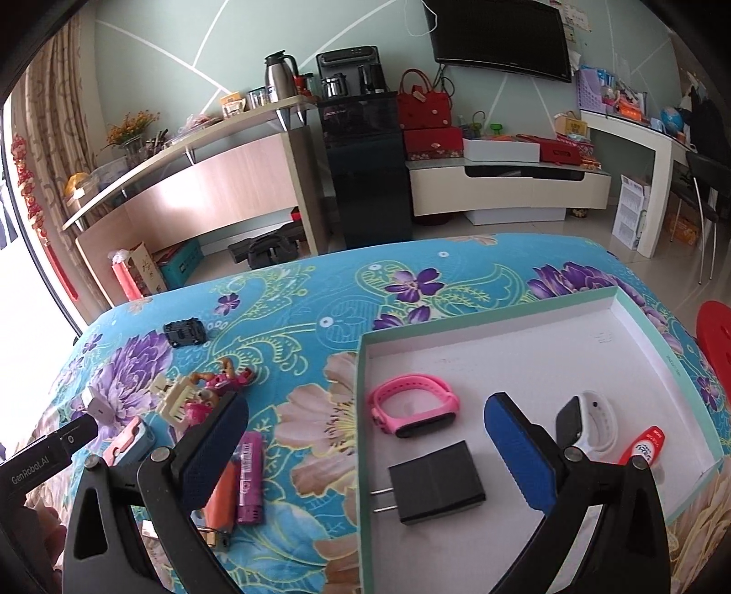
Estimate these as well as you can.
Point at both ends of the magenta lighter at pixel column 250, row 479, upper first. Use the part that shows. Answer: column 252, row 431 and column 251, row 526
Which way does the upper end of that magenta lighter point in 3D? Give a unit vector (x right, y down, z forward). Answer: (-0.18, -0.56, 0.81)
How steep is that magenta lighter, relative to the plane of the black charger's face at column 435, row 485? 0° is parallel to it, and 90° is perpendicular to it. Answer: 2 degrees
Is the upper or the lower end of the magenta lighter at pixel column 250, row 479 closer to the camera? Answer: the lower end
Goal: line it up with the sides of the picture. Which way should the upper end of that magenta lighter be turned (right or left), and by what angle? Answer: turn it left by 1 degree
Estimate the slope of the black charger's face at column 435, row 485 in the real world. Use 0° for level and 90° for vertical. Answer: 7 degrees
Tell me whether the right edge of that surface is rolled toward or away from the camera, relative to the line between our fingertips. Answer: toward the camera
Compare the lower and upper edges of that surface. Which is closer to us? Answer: the lower edge
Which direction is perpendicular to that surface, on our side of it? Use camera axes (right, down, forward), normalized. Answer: (-0.28, -0.79, -0.55)
